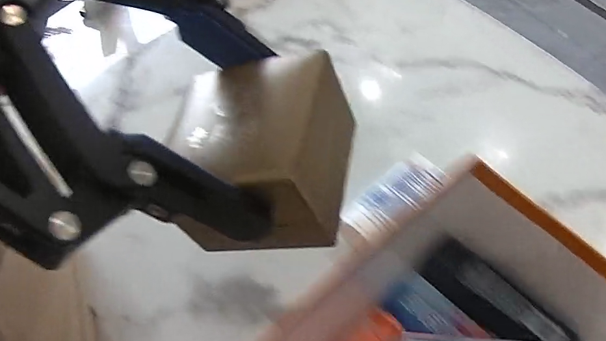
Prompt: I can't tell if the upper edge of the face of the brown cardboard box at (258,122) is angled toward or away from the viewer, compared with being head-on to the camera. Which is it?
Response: Away from the viewer

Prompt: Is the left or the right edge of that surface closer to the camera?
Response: The right edge

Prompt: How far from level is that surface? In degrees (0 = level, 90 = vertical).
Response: 13 deg

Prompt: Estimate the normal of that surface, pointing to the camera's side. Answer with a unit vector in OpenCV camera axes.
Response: [-0.33, -0.59, -0.74]

